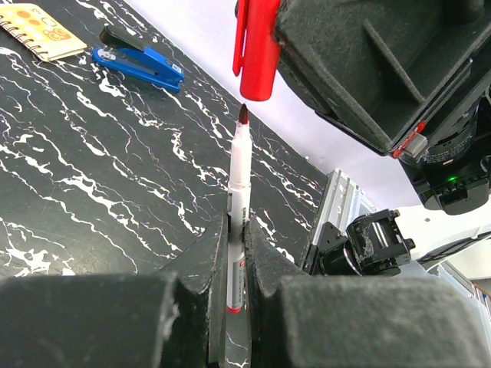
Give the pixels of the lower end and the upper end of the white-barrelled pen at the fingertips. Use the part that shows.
(x=232, y=312) and (x=245, y=104)

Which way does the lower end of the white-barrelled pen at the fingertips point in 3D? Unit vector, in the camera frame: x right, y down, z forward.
[-0.06, 0.87, 0.49]

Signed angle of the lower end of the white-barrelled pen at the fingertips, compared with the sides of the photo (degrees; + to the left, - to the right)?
4

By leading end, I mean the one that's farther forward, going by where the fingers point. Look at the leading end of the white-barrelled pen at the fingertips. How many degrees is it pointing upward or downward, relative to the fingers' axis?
70 degrees upward

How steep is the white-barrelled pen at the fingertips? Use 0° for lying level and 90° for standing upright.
55 degrees

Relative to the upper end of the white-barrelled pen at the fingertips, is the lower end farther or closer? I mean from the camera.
farther

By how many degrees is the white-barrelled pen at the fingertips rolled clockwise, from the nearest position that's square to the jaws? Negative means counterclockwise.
3

